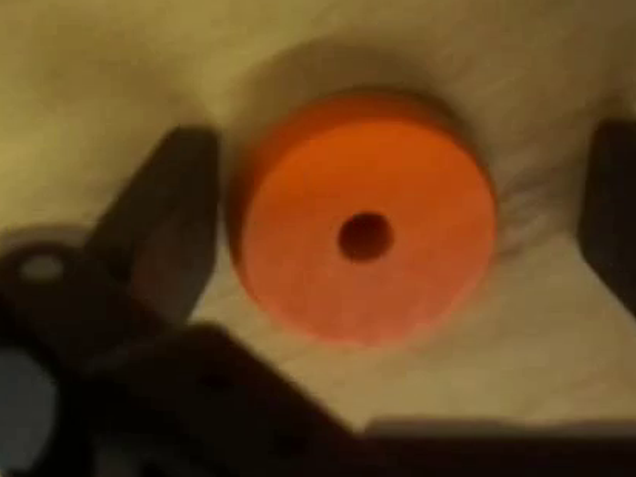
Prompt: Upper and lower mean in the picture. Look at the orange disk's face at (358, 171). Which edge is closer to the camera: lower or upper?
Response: Upper.

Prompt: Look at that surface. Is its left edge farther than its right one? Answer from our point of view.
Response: No.

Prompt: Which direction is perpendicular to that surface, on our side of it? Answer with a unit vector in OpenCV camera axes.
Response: x=0.16, y=0.50, z=-0.85

